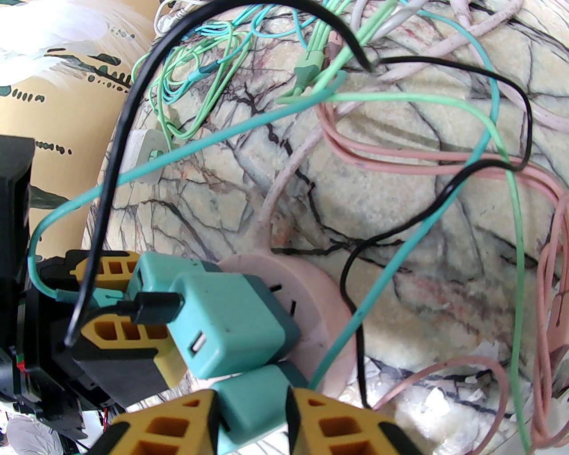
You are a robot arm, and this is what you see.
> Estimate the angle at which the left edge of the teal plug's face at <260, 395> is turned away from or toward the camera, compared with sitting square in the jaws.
27° toward
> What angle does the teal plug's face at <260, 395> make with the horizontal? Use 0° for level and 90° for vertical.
84°
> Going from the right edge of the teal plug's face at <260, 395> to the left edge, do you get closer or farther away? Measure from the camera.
closer
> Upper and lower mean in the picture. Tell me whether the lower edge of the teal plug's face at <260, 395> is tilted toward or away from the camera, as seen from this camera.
toward
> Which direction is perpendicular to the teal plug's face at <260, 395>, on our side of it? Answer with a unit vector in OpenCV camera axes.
(0.48, -0.80, -0.36)
